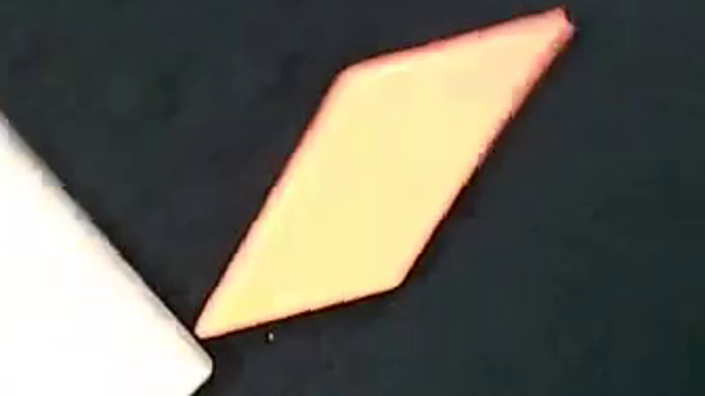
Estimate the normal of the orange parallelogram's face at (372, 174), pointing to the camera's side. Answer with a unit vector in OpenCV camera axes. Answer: (0.22, 0.06, -0.97)
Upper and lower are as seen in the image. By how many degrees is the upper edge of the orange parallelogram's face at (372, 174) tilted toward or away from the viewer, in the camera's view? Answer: 2 degrees toward the viewer
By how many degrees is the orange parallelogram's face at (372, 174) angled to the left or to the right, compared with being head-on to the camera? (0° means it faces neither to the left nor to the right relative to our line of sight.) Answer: 14 degrees to the right
